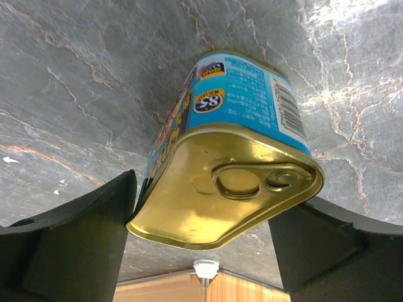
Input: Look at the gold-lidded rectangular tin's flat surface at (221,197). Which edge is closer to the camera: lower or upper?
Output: the upper edge
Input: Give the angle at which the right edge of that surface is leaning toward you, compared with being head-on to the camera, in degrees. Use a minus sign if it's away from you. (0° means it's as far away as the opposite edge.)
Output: 4
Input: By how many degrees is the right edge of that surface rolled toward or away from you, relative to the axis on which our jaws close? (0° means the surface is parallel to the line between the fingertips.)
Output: toward me by 5°
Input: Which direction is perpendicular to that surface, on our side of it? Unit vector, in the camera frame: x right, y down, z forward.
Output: (-0.09, 0.73, -0.68)
